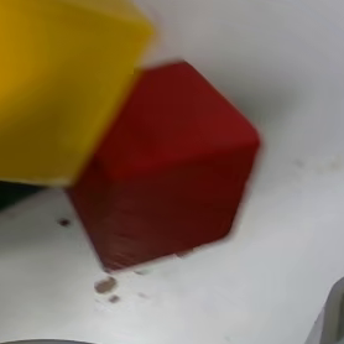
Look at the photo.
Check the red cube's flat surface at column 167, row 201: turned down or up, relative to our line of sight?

Down

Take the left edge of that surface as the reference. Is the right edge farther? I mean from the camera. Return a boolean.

True

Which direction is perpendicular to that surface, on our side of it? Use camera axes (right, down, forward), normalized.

(0.47, 0.63, -0.61)

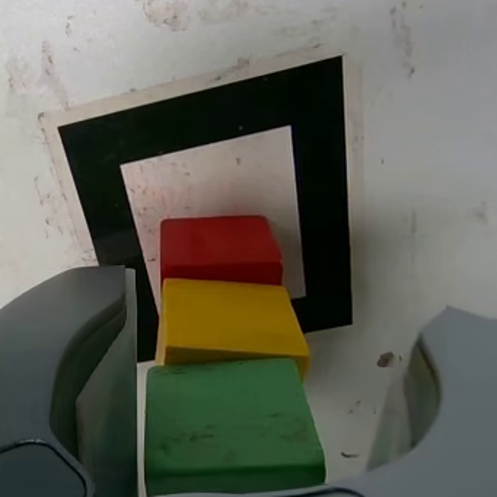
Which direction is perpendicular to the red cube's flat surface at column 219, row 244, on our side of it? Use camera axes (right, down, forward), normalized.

(0.03, -0.90, -0.44)

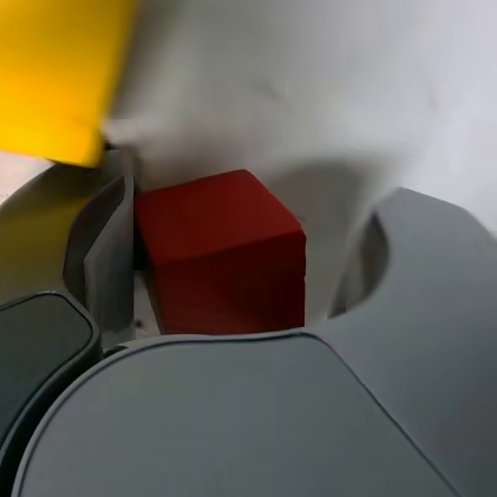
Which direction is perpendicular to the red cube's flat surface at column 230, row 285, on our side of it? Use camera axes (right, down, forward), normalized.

(0.35, 0.43, -0.83)

